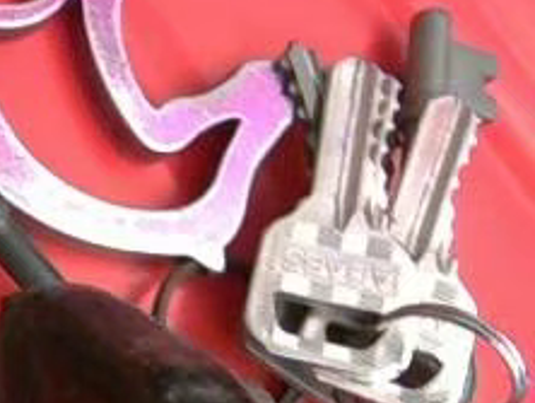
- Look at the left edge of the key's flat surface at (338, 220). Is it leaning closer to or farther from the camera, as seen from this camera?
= Closer to the camera
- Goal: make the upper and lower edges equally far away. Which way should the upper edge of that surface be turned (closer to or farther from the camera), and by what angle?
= Turn it closer to the camera by 27°
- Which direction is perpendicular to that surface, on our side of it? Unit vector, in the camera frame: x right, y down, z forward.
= [0.42, -0.42, -0.80]
